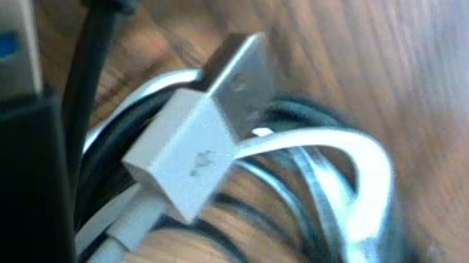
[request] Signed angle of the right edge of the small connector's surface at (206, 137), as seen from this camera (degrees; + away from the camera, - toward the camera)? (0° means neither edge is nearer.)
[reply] 51
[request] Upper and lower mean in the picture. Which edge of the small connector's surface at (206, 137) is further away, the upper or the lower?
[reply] lower
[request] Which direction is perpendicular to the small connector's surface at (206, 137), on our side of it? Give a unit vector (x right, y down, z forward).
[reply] (0.81, 0.13, -0.57)
